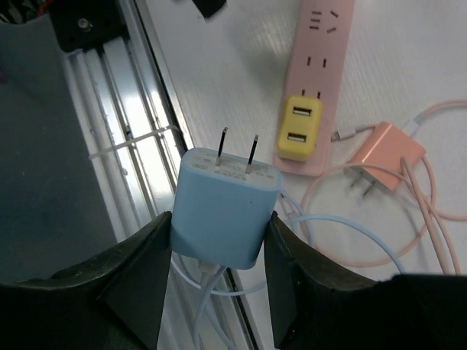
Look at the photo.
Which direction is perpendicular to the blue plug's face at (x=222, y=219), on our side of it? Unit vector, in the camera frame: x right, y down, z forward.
[-0.07, 0.32, -0.94]

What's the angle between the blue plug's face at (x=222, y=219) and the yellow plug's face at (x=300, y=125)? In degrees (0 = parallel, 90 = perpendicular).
22°.

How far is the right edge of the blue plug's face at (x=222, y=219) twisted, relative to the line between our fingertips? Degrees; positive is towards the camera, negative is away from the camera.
4

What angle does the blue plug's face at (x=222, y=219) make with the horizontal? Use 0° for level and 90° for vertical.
22°.

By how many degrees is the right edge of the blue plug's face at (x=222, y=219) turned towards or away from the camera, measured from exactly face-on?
7° towards.

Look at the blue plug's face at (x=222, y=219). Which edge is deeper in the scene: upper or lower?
Lower.

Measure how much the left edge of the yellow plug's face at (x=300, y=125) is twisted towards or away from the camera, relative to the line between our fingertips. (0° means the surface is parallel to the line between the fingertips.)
7° away.

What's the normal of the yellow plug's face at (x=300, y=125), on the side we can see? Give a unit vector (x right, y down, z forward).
[-0.12, -0.05, -0.99]

